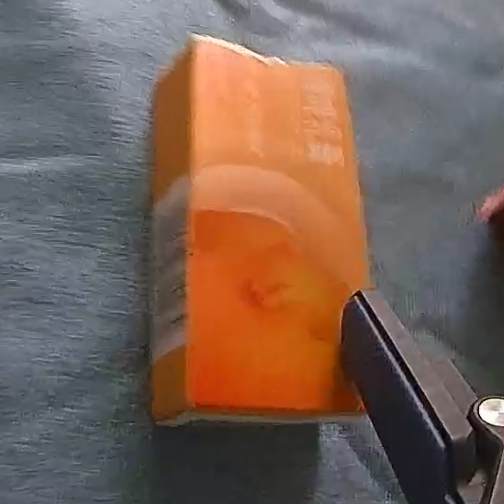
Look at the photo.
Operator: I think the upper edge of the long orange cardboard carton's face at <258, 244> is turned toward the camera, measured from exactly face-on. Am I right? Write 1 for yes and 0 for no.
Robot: 0
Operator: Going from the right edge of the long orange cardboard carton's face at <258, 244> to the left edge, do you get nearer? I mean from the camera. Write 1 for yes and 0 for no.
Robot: 1
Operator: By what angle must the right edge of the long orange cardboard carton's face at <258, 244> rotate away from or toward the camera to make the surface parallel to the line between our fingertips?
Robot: Turn it toward the camera by 12°.
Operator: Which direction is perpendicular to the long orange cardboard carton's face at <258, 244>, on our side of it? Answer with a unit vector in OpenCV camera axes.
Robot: (0.35, -0.37, -0.86)
